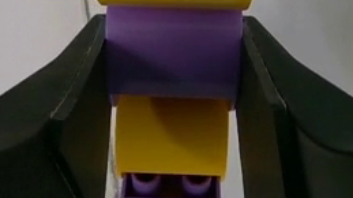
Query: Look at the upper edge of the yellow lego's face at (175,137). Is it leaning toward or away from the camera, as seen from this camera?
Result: Toward the camera.
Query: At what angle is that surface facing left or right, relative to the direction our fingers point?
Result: 1° right.
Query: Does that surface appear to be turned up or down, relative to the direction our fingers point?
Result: Up.
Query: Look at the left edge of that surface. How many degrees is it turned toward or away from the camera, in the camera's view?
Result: 1° toward the camera.
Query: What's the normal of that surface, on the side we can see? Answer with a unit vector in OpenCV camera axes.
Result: x=0.01, y=0.60, z=-0.80
